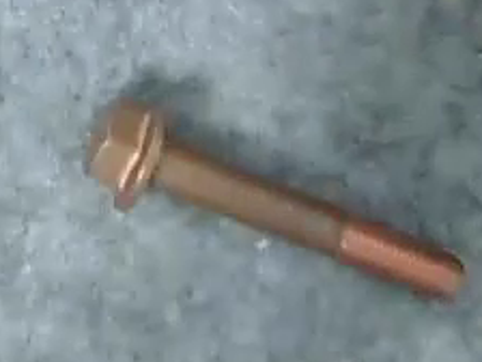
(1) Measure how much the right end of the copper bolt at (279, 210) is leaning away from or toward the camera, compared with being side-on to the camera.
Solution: away by 20 degrees
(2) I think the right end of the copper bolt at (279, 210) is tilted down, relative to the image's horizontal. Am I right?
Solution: yes
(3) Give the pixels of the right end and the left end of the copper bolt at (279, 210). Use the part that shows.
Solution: (462, 281) and (92, 138)
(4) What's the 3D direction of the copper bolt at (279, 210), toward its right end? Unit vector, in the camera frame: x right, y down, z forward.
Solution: x=0.89, y=0.35, z=0.29
